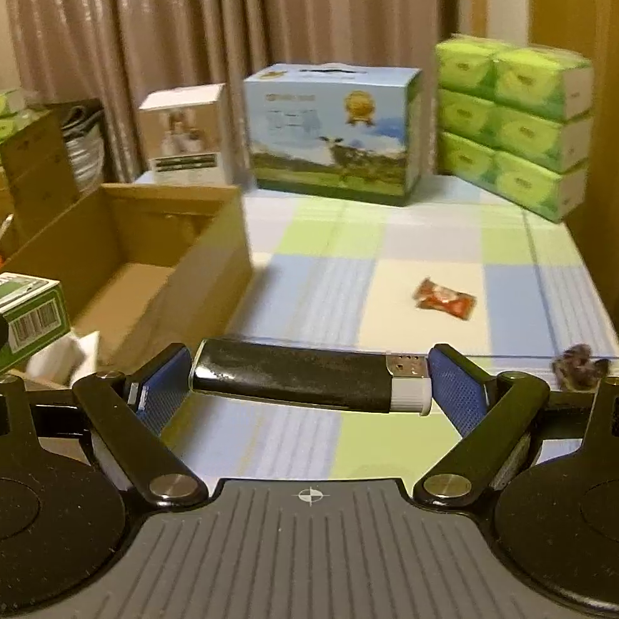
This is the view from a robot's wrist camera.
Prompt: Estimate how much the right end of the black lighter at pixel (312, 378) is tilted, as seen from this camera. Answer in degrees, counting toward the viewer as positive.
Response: 2

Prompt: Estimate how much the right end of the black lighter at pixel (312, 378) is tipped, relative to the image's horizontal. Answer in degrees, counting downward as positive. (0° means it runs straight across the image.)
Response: 5

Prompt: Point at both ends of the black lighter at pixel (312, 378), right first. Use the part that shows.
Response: (433, 386) and (191, 364)

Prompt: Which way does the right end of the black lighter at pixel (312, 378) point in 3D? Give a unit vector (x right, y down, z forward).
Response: x=0.99, y=0.09, z=-0.06

